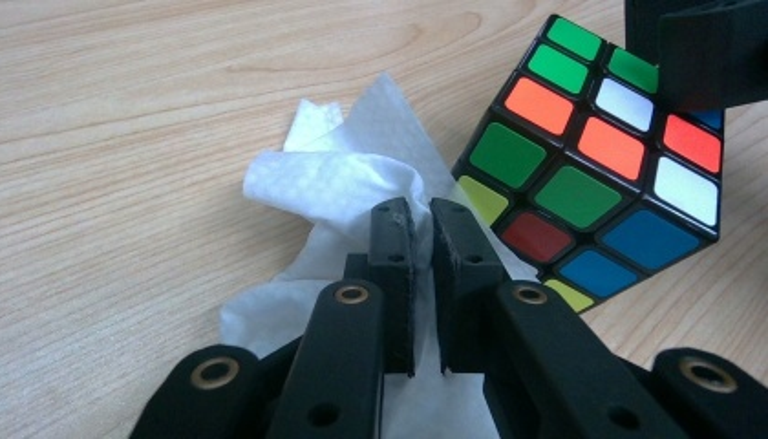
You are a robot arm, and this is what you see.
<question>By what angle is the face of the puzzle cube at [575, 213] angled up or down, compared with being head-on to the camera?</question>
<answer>42 degrees down.</answer>
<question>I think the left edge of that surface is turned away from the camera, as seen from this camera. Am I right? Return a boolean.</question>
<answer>True</answer>
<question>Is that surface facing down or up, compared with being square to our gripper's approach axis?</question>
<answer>Down.</answer>
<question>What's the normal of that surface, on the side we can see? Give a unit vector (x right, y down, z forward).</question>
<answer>(-0.51, 0.66, -0.55)</answer>
